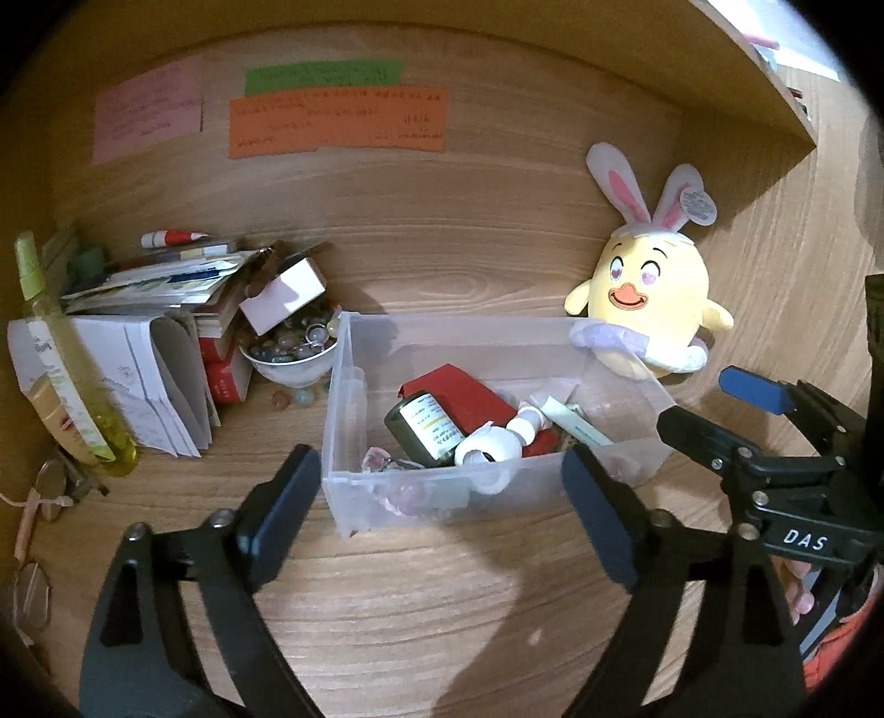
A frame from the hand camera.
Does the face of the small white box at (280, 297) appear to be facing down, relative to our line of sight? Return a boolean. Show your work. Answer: Normal (right, down, forward): [0.32, 0.34, -0.88]
Result: true
